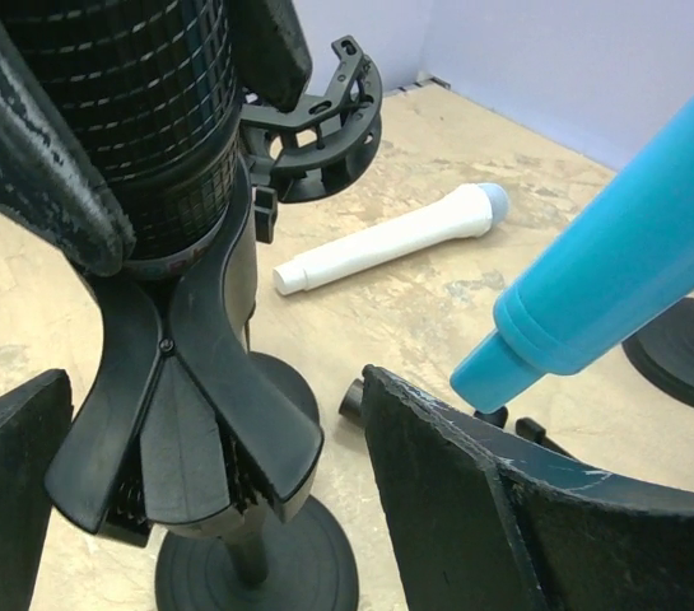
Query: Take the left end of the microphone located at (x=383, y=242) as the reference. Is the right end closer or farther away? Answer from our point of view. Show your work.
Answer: Ends: right (x=508, y=199); left (x=273, y=281)
Axis, left to right (right, down, forward): x=0.87, y=-0.33, z=0.38
Result: Farther away.
